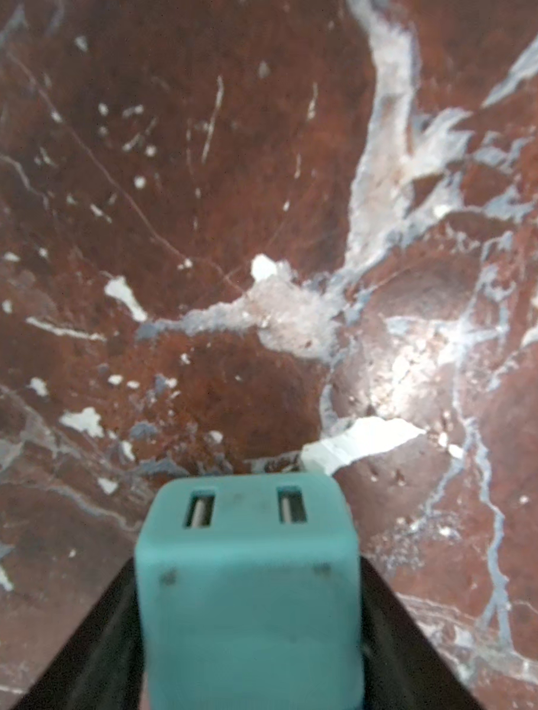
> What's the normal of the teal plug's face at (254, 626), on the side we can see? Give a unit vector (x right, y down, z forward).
[0.05, 0.10, -0.99]
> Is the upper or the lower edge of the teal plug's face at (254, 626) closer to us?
the upper edge
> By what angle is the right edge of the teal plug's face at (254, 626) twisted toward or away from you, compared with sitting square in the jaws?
toward me by 1 deg
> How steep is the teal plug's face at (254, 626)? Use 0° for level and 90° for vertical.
8 deg
